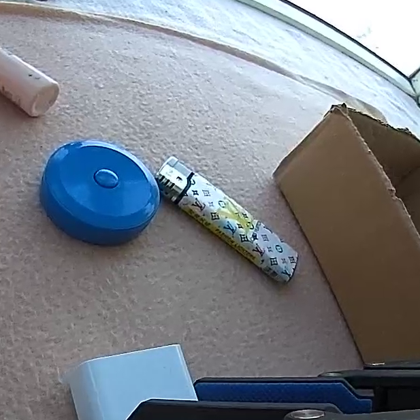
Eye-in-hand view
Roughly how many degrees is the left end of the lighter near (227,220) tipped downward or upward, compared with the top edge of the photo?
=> Up by 37°
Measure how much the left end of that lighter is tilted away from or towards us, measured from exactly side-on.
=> Towards by 7°
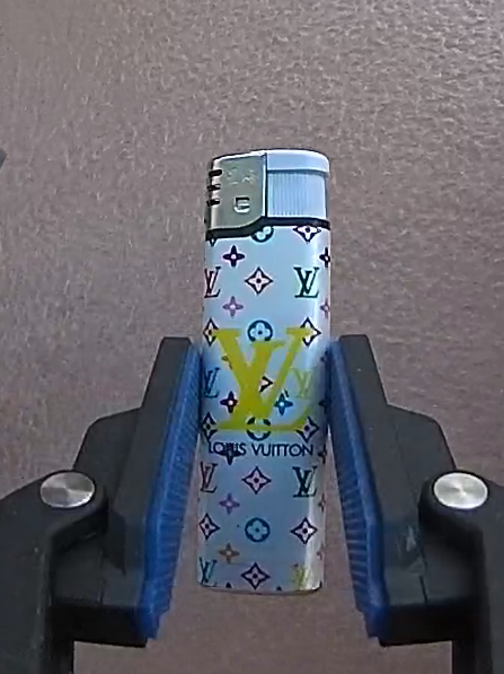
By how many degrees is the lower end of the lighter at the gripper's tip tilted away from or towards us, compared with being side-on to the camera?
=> 0°
